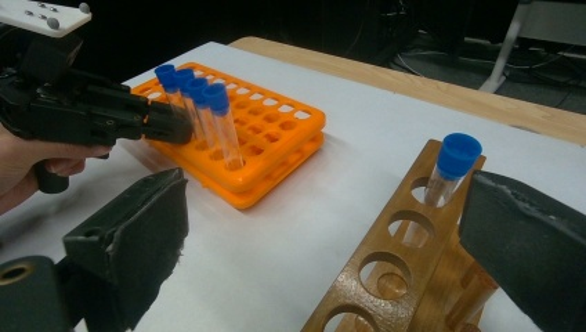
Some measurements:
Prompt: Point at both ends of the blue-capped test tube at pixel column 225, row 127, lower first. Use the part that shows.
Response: column 236, row 169 and column 213, row 83

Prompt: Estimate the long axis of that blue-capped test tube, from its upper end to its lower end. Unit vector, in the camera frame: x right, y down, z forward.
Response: [0.03, 0.67, 0.74]

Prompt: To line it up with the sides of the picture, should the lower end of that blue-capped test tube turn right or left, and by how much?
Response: turn it left by 15 degrees

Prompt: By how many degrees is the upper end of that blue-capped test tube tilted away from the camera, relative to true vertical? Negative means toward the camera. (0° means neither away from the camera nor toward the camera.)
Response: -5

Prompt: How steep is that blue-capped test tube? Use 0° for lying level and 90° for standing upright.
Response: 84 degrees

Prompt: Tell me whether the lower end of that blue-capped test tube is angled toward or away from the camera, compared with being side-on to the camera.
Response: away

